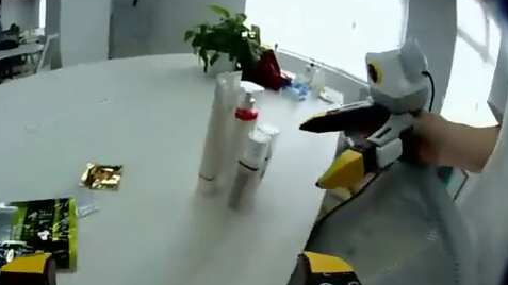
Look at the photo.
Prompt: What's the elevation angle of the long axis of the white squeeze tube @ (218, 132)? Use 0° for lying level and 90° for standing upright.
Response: 88°

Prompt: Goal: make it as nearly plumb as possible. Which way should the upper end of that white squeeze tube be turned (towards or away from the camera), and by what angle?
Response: Turn it 2° towards the camera

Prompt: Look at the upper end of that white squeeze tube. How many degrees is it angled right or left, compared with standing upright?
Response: 0°

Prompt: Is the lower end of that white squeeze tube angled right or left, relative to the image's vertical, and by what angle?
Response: 12° left

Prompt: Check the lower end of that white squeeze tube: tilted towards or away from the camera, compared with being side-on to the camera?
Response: Away

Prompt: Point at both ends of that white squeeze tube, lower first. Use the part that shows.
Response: (203, 194) and (230, 69)

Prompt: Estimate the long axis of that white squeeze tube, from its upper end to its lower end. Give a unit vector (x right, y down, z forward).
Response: [-0.28, 0.86, 0.42]

